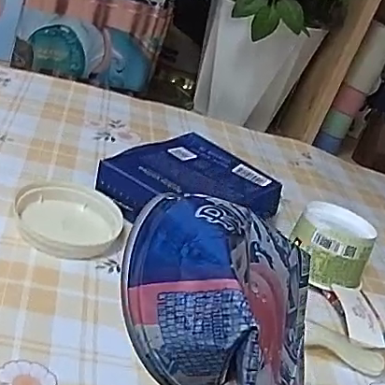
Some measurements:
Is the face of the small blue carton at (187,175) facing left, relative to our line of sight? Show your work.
Normal (right, down, forward): [0.31, -0.87, -0.39]
Result: No.
